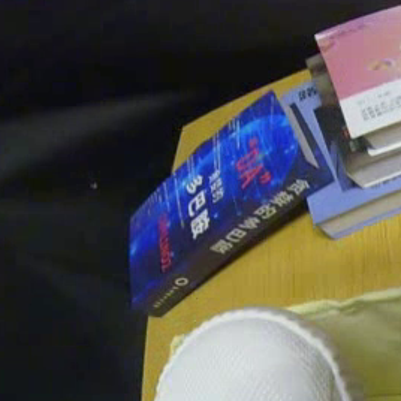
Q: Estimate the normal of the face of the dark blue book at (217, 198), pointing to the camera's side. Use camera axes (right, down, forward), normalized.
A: (-0.81, -0.38, -0.44)
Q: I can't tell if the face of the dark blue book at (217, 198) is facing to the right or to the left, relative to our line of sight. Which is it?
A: Left
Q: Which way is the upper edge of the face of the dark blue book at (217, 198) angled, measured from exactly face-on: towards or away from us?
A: Away
